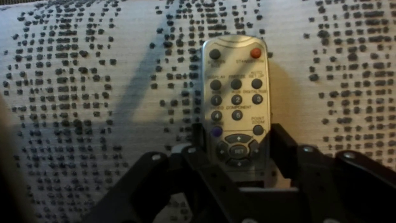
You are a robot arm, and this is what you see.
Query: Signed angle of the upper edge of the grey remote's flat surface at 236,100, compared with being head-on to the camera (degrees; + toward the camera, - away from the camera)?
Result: -3
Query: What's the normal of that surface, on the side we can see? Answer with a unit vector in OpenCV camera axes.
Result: x=0.01, y=0.00, z=-1.00
